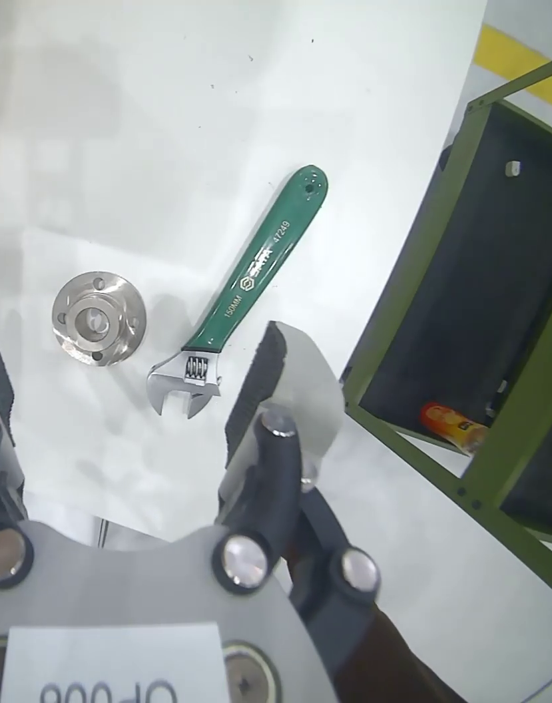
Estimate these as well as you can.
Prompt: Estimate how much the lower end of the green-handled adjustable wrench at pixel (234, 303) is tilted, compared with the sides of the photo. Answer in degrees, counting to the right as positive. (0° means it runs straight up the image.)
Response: -33

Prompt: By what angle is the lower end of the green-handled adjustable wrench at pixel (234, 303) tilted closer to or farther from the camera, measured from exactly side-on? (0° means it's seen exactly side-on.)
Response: 1° farther

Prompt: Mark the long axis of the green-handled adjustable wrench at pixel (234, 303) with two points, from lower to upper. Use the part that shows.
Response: (161, 415) and (320, 169)

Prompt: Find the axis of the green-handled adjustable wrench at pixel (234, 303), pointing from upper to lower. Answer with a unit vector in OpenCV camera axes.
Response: x=-0.56, y=0.83, z=0.07

